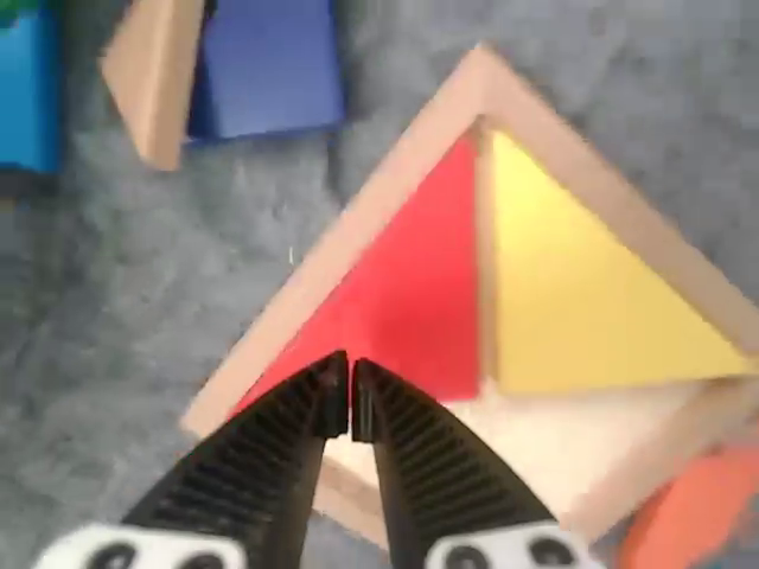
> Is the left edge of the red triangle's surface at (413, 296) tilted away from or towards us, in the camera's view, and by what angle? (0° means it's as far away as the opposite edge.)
towards by 4°
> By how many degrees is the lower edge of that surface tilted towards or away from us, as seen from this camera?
away by 17°
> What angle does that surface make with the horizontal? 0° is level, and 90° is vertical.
3°
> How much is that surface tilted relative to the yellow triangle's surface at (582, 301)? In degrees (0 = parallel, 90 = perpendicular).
4°
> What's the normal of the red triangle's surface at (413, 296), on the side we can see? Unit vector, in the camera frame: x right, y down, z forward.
(0.01, 0.27, -0.96)
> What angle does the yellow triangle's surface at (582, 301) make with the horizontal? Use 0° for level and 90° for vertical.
6°
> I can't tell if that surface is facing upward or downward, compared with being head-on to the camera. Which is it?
down
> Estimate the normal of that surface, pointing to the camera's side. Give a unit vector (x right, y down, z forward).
(-0.06, 0.29, -0.96)
